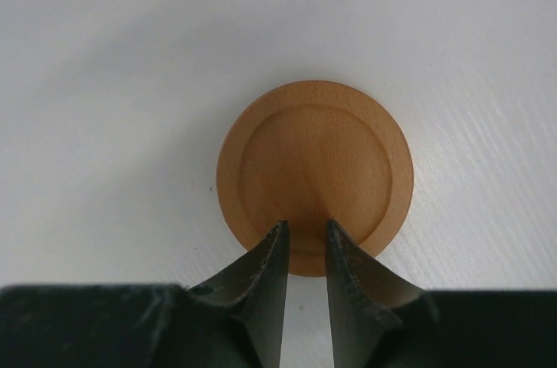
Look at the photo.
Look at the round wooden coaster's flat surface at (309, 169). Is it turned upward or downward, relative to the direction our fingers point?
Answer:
up
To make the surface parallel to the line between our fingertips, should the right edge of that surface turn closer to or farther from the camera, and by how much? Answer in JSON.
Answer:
{"turn": "farther", "degrees": 5}
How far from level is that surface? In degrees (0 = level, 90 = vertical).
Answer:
2 deg
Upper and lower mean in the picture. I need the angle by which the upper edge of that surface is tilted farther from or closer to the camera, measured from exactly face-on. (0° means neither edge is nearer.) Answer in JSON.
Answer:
{"direction": "closer", "degrees": 6}
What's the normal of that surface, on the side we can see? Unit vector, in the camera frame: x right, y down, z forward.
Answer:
x=-0.18, y=0.14, z=-0.97
